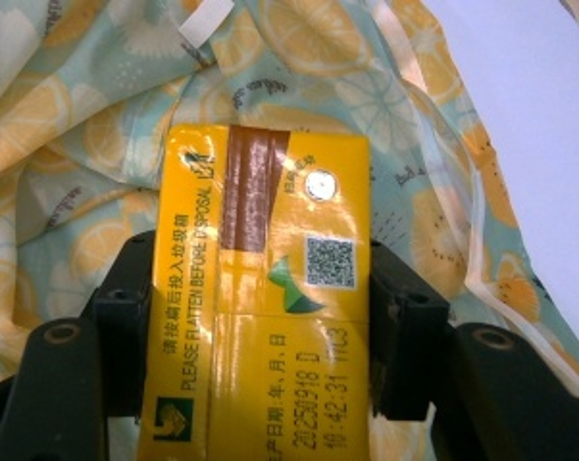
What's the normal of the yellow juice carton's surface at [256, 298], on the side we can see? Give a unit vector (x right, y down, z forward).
x=0.23, y=-0.22, z=-0.95

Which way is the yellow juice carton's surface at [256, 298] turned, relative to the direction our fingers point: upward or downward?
up

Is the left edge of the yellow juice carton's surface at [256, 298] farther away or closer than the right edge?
closer

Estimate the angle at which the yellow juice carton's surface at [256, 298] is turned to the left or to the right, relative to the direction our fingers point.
right by 3 degrees

